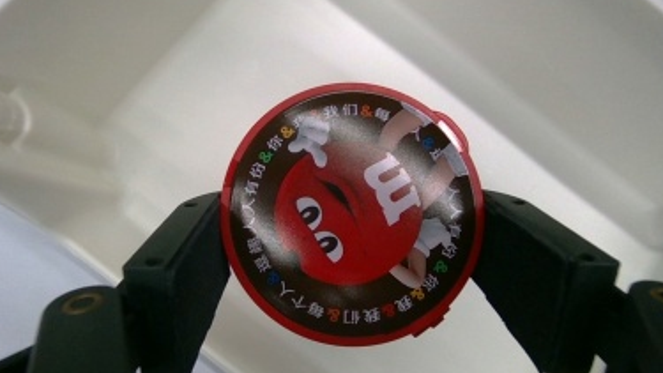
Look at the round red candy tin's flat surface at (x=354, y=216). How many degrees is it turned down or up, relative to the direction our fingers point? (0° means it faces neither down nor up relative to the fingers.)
Up by 17°.
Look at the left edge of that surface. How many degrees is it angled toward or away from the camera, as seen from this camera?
Toward the camera by 4°.
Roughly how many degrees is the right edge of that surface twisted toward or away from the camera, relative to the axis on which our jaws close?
Toward the camera by 2°.
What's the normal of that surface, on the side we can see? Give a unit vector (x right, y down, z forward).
x=0.01, y=0.01, z=-1.00
